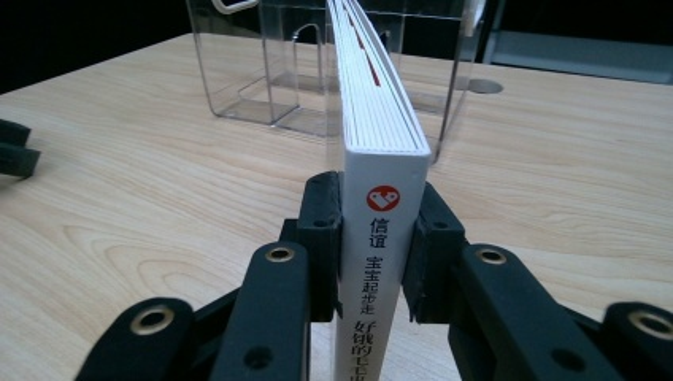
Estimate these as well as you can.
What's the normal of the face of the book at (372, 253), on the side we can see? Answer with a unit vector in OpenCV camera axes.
(0.02, 0.53, -0.85)
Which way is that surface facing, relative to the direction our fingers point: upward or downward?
Downward
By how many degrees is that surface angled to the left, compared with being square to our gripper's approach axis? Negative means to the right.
-1
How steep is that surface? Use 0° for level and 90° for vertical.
84°
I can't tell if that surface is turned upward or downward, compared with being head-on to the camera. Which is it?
Downward
